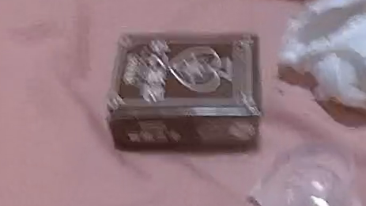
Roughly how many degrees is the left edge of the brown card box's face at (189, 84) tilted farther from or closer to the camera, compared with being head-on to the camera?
Farther by 3 degrees.
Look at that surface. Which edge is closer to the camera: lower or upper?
Lower.
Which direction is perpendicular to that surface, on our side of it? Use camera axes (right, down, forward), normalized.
[-0.05, -0.63, -0.77]
